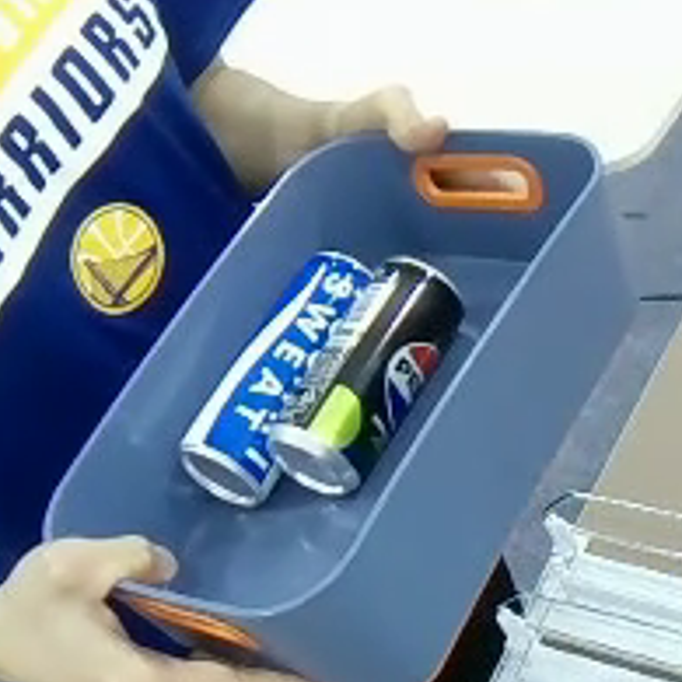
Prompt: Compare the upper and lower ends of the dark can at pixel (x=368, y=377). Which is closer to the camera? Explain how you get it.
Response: Ends: upper (x=440, y=271); lower (x=300, y=484)
Axis, lower to upper (right, down, forward): [0.51, -0.76, 0.41]
Result: The lower end.

